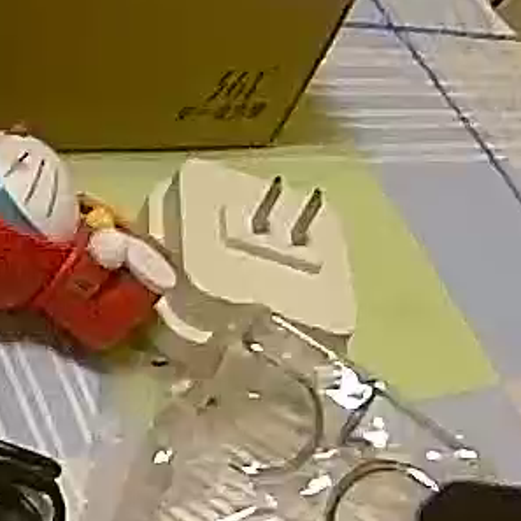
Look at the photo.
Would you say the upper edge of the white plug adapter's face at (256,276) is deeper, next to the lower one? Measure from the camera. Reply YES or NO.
YES
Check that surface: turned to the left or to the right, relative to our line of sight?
To the right
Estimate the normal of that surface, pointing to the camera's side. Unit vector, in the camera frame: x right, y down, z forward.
(0.43, -0.65, -0.63)
